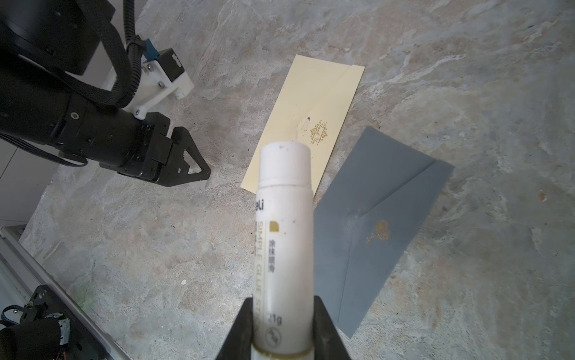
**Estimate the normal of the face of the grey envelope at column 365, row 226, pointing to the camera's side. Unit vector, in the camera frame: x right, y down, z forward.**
[-0.24, -0.29, -0.93]

